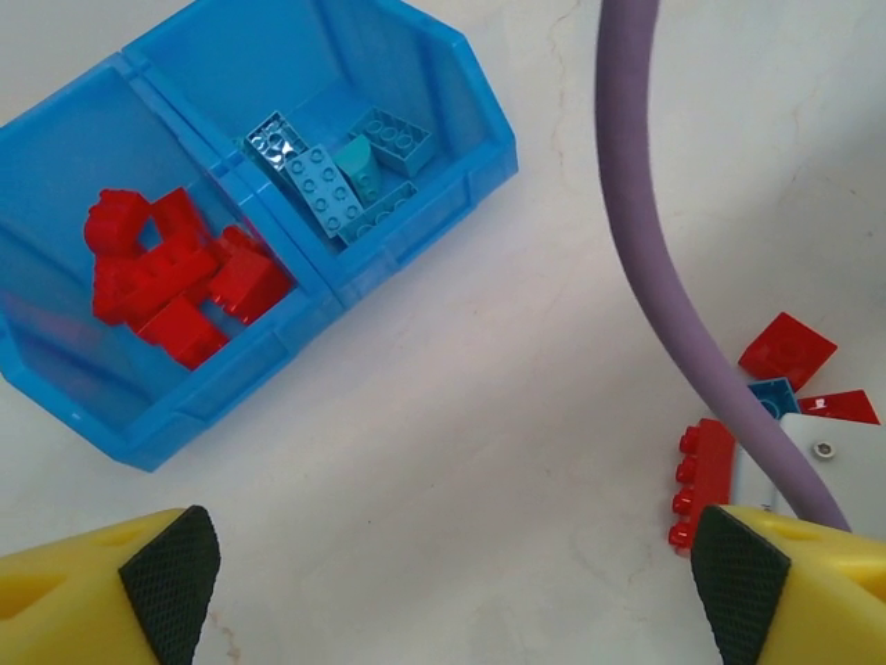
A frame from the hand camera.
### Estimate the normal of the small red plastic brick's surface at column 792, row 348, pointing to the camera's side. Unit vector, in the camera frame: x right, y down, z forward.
(-0.20, -0.42, -0.88)

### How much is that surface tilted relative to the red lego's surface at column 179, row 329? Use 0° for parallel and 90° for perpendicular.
2°

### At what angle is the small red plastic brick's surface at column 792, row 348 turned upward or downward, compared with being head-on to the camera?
up by 25°

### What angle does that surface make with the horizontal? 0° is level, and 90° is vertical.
2°

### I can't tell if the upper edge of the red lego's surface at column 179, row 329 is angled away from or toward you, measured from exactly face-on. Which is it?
away

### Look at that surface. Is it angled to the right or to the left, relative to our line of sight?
left

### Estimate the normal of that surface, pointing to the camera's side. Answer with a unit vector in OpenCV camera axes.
(-0.19, -0.39, -0.90)

